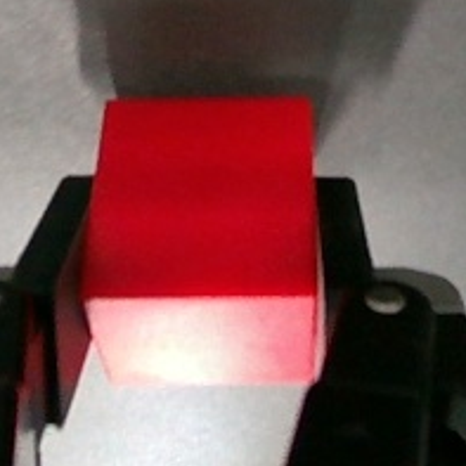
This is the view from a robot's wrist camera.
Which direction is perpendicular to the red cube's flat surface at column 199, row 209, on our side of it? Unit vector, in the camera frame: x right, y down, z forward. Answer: [-0.03, -0.38, -0.92]
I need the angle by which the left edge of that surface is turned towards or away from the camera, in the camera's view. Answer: Away by 4°
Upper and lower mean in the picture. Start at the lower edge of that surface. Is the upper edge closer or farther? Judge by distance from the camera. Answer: Farther
